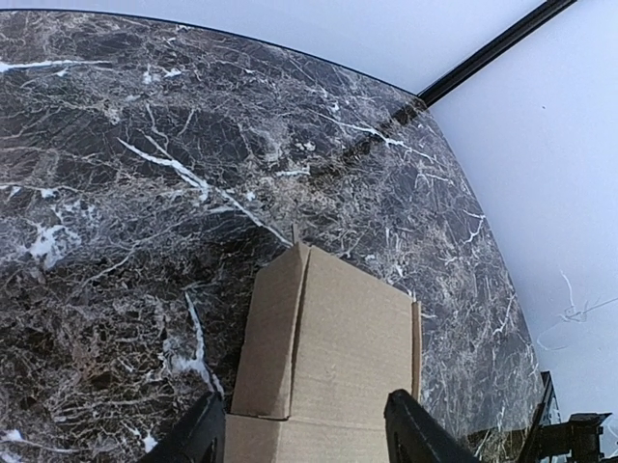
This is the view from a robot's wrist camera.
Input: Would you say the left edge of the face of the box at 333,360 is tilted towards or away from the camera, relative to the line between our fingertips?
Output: towards
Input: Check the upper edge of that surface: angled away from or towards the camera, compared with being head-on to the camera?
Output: away
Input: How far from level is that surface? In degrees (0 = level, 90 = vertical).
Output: 0 degrees
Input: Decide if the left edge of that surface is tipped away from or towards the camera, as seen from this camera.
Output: towards
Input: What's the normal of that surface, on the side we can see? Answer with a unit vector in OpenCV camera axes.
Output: [0.60, -0.40, -0.70]
